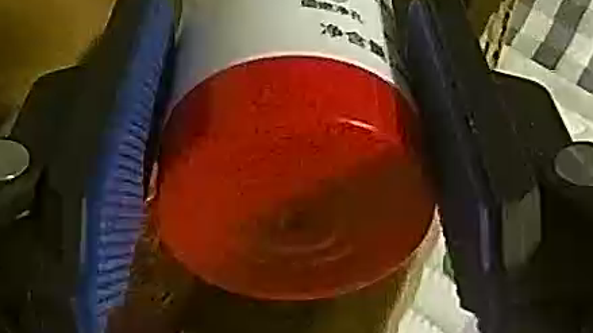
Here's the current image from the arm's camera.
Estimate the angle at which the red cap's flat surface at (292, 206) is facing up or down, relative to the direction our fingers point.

3° down

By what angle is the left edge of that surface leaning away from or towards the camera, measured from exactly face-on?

2° towards the camera

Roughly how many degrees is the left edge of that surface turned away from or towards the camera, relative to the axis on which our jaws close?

1° towards the camera

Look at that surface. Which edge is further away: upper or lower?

the lower edge

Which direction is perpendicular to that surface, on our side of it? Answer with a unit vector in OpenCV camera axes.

[0.03, 0.69, -0.72]

